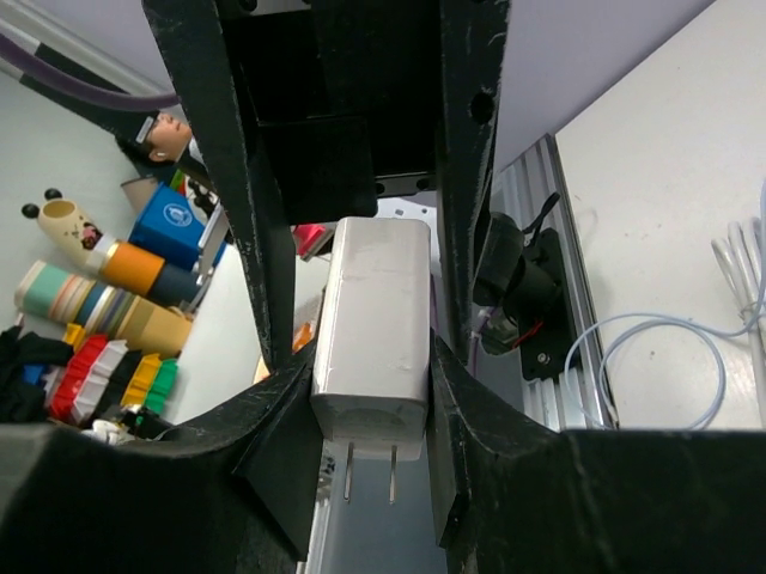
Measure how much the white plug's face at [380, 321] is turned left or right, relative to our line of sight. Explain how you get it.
Normal (right, down, forward): x=-0.04, y=-0.57, z=-0.82
Result: Left by 3 degrees
